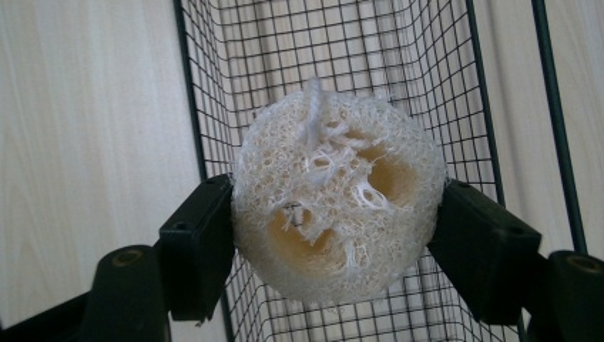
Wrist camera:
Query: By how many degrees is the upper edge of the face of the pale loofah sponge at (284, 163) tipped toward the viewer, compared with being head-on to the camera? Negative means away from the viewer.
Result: 12
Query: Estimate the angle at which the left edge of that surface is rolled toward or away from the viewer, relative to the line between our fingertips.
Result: toward the viewer by 1°
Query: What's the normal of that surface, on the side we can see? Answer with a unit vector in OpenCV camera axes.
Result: x=0.03, y=0.23, z=-0.97
